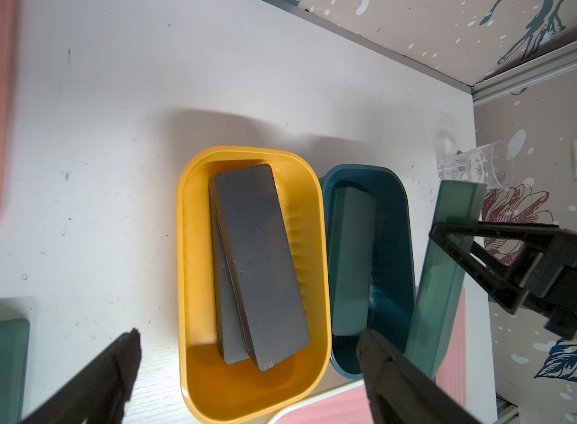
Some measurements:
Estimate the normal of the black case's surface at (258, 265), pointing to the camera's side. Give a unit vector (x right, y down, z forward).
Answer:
(0.52, -0.08, -0.85)
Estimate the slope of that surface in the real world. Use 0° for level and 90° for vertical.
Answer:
2 degrees
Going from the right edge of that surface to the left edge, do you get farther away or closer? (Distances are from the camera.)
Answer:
Closer
